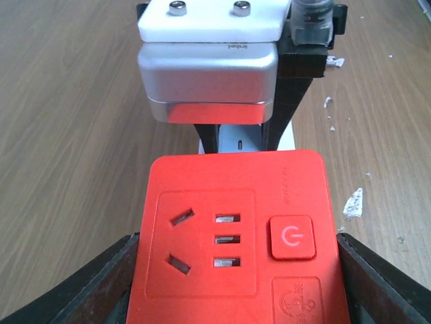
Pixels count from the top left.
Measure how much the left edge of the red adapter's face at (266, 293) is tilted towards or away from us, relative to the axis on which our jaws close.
3 degrees away.

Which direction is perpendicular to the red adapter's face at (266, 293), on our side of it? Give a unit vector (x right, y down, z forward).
[-0.13, -0.43, -0.89]

